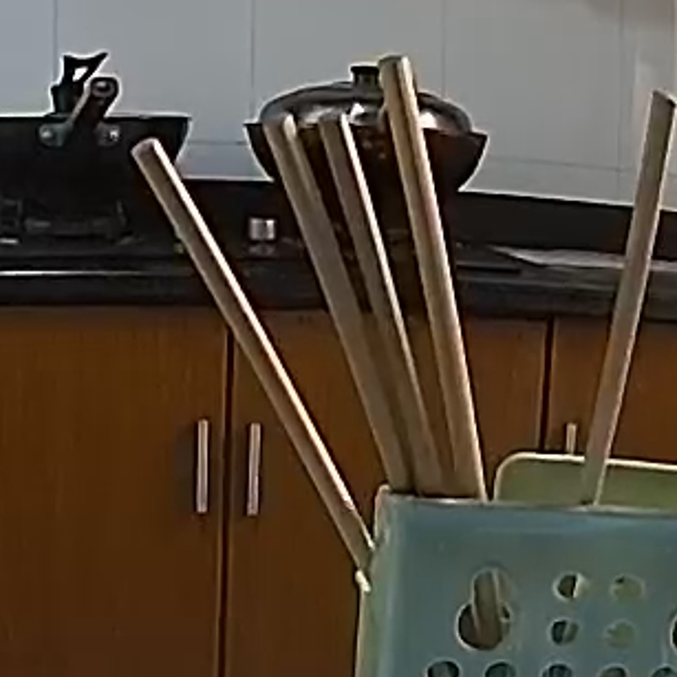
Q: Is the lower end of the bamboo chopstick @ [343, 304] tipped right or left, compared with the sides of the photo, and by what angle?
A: 19 degrees right
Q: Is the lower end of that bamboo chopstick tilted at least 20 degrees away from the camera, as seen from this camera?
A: Yes
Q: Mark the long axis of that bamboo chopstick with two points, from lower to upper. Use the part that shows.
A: [404, 491] and [277, 120]
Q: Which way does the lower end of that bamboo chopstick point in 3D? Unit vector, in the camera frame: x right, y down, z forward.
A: [0.28, 0.82, 0.51]
